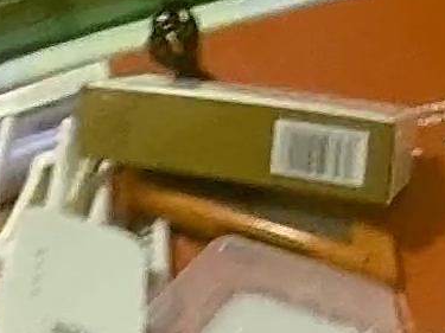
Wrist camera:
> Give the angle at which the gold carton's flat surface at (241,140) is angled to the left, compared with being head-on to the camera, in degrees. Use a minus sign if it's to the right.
20
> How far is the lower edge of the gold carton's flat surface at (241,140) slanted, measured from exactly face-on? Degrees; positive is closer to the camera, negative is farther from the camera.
-8
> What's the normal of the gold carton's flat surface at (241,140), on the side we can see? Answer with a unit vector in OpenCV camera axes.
x=-0.35, y=0.16, z=-0.92
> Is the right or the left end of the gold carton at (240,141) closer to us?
the right end
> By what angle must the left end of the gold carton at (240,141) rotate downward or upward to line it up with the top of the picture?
turn it 10 degrees downward
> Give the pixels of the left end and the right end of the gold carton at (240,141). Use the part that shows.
(69,114) and (410,173)
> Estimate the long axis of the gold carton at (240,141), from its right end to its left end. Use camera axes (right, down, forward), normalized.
x=-0.94, y=-0.17, z=0.31
